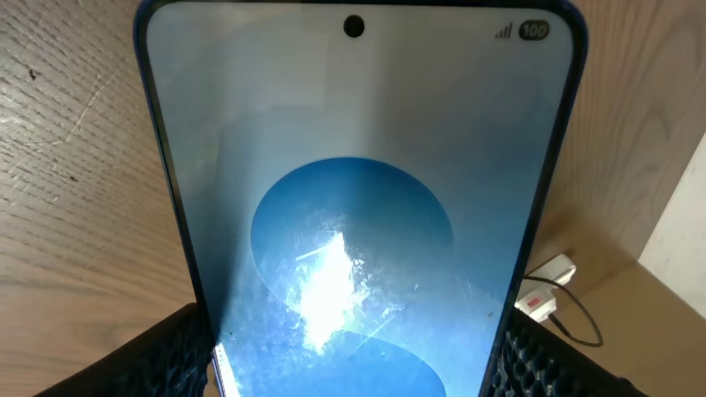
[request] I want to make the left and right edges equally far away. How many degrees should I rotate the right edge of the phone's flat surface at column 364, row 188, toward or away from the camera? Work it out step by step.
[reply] Normal (right, down, forward): x=-0.07, y=0.40, z=-0.92
Result: Turn it 2° away from the camera.
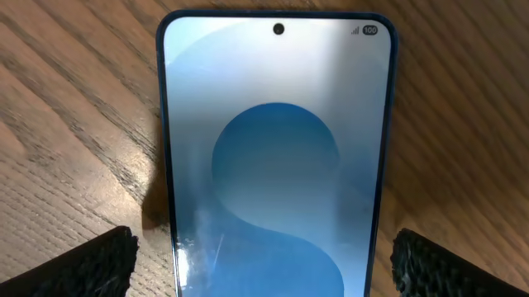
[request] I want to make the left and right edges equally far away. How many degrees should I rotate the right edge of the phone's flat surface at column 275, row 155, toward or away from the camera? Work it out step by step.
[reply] Normal (right, down, forward): x=0.02, y=0.23, z=-0.97
Result: Turn it 4° toward the camera.
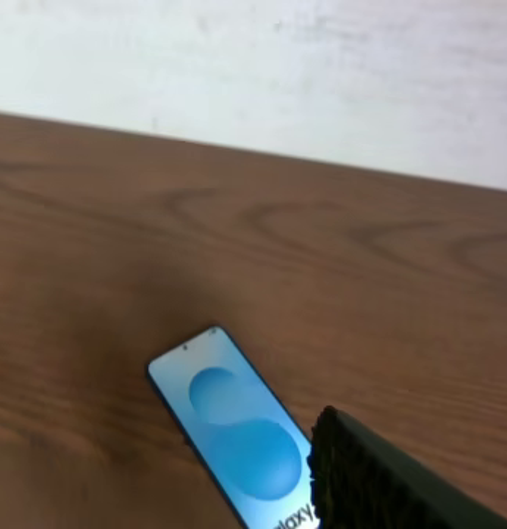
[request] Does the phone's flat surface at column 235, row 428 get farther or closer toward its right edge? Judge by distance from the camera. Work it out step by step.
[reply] Normal (right, down, forward): x=0.21, y=-0.56, z=-0.80
Result: Farther.
